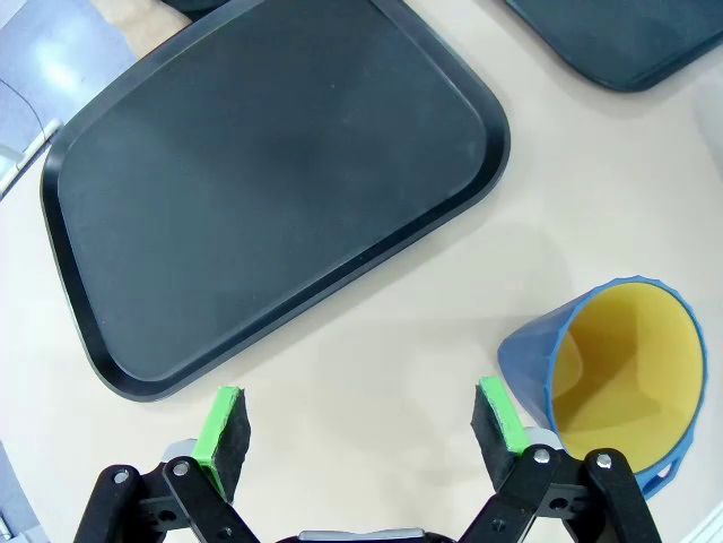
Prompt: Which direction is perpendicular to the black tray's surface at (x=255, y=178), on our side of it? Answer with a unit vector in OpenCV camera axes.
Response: [-0.10, -0.14, -0.98]

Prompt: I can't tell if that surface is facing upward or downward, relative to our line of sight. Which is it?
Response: Upward

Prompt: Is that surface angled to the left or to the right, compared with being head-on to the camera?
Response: To the left

